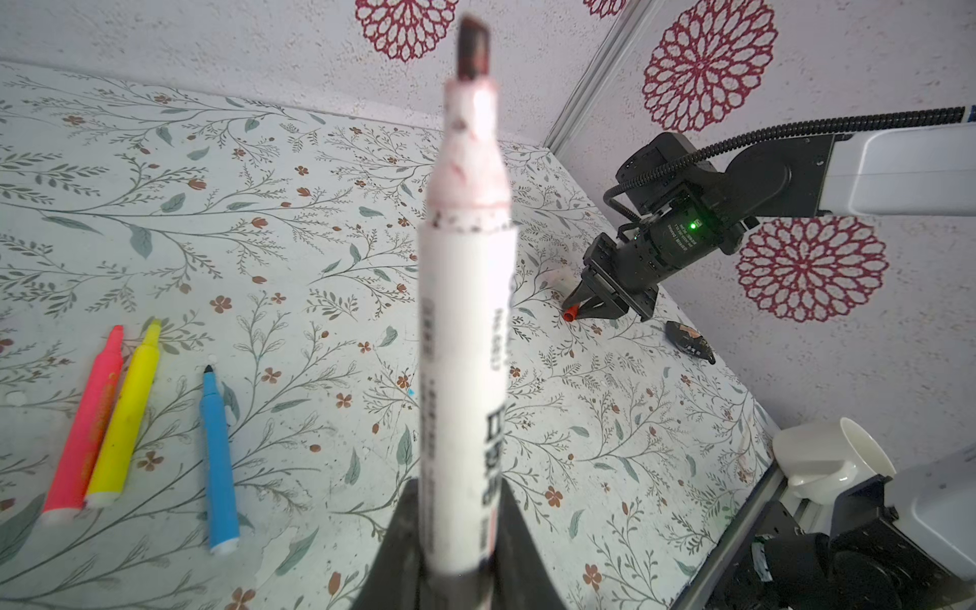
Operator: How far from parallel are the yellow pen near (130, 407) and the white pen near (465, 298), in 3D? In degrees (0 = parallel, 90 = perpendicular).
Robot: 51°
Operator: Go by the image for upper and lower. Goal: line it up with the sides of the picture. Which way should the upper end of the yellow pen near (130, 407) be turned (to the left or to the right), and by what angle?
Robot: turn it left by 18°
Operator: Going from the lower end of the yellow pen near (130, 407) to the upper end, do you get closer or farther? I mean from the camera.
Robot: farther
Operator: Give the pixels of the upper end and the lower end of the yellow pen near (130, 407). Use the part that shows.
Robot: (158, 320) and (97, 507)
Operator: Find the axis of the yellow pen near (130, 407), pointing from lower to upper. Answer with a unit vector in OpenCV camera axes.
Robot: x=-0.26, y=-0.79, z=0.55
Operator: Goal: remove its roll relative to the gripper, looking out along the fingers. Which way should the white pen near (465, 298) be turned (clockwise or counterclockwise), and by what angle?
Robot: turn it CCW by 2°
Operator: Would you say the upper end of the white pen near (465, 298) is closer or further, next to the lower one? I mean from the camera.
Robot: closer
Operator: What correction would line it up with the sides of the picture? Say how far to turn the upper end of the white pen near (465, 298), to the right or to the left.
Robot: turn it left by 2°
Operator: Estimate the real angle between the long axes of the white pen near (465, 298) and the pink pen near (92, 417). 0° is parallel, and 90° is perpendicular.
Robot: 50°
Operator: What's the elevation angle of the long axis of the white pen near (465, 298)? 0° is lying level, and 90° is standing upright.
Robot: 49°
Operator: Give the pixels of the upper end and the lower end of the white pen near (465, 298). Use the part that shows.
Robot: (472, 17) and (456, 576)
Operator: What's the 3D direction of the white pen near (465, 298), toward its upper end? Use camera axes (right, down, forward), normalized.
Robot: x=0.05, y=-0.97, z=-0.24
